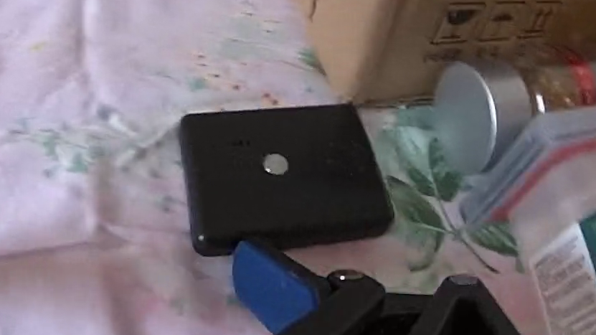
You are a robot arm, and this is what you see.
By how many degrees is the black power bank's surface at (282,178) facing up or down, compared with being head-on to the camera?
Up by 34°.

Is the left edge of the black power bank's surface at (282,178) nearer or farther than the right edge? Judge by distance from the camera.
Nearer.

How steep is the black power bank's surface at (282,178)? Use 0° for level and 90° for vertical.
1°.

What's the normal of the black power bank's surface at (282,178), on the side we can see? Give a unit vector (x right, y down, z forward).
[0.24, -0.56, -0.79]

